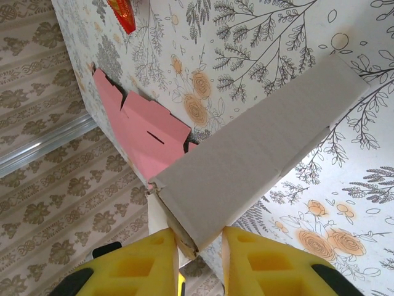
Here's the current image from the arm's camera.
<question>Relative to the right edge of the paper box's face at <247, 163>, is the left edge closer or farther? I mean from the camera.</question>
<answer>closer</answer>
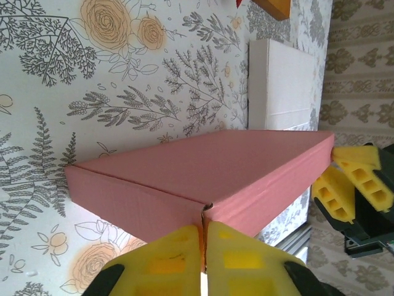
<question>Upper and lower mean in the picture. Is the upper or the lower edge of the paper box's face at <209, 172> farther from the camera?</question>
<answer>the upper edge</answer>
